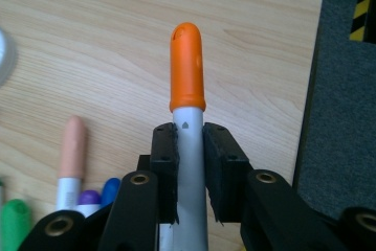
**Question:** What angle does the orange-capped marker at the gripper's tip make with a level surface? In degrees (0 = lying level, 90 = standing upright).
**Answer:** 7 degrees

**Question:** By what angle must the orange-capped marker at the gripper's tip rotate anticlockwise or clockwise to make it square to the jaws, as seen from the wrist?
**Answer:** 0 degrees

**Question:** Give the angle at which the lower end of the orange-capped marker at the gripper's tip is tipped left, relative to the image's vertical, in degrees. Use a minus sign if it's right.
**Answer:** -1

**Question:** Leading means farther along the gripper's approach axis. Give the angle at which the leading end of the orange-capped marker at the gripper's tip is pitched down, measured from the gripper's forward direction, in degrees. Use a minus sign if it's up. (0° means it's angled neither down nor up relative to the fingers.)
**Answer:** -59

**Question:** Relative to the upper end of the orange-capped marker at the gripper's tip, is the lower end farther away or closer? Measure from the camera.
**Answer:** Closer

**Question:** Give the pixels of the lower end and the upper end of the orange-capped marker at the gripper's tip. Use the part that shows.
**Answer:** (187, 111) and (187, 22)

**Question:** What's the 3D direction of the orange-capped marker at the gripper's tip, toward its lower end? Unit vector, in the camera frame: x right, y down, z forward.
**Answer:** x=0.01, y=0.97, z=-0.23

